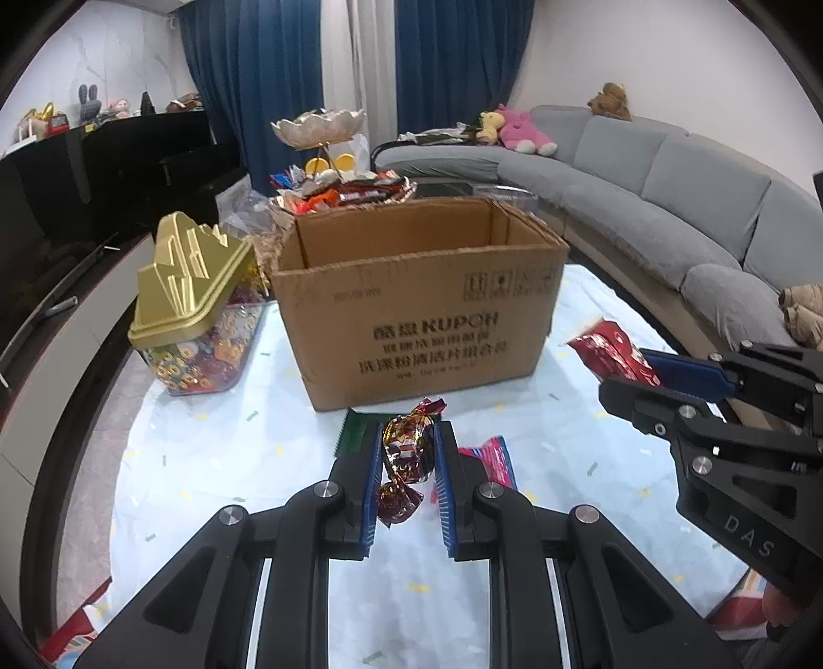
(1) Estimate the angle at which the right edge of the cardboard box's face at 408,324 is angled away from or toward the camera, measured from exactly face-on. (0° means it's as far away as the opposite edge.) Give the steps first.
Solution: Normal (right, down, forward): [0.19, 0.62, -0.76]
Result: 13 degrees away
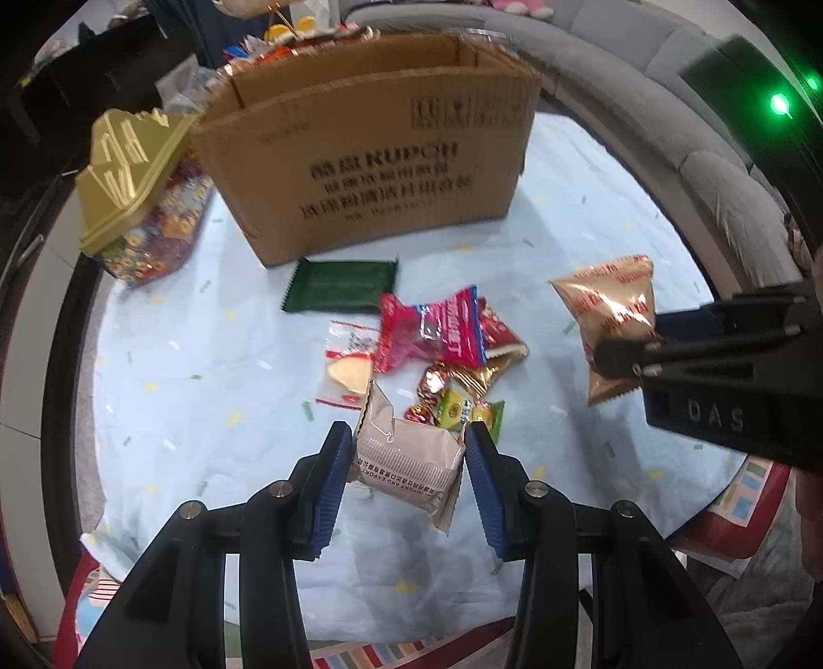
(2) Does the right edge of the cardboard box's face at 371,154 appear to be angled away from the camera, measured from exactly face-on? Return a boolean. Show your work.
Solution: Normal (right, down, forward): [0.24, 0.88, -0.40]
Result: true
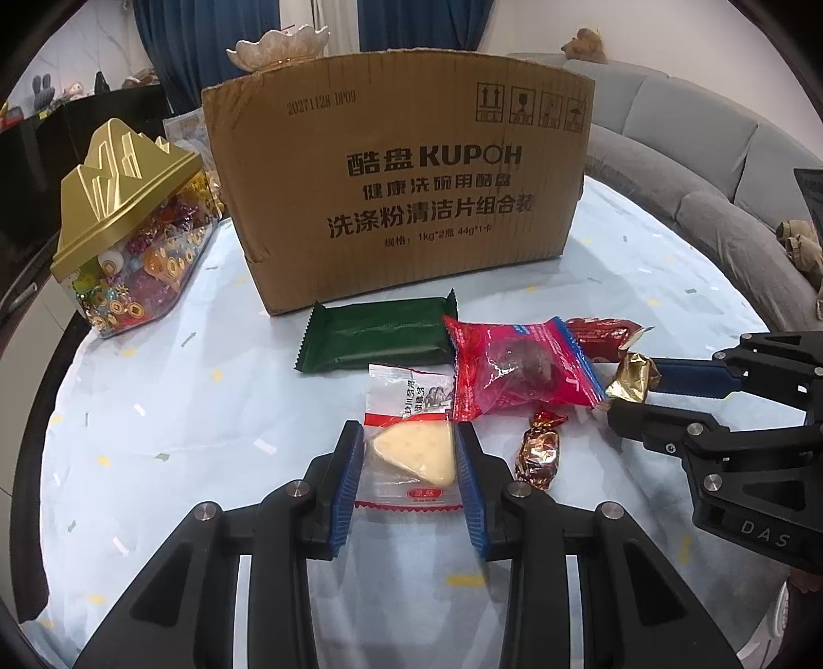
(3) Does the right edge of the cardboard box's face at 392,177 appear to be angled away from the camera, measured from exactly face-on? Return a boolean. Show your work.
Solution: Normal (right, down, forward): [0.29, 0.69, -0.66]
Result: true
